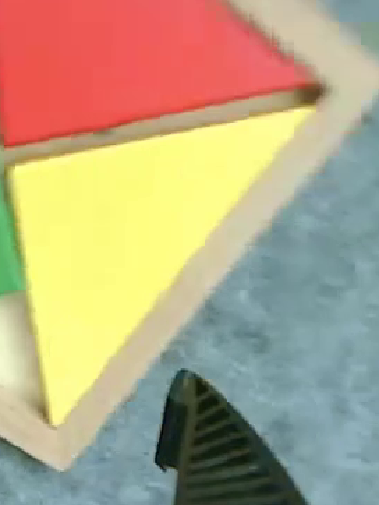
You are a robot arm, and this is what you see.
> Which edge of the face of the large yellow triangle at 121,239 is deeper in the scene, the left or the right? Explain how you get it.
Normal (right, down, forward): (0.28, 0.28, -0.92)
Result: The right edge.
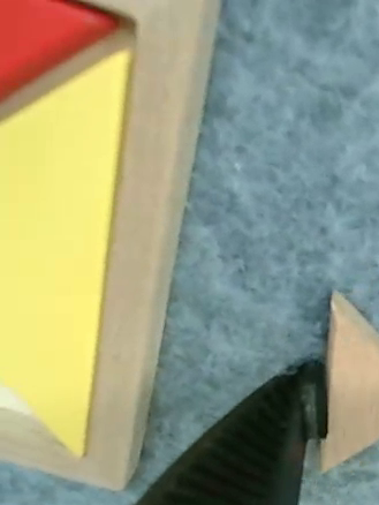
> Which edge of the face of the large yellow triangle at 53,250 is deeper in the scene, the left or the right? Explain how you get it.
Normal (right, down, forward): (-0.32, 0.42, -0.85)
Result: The left edge.
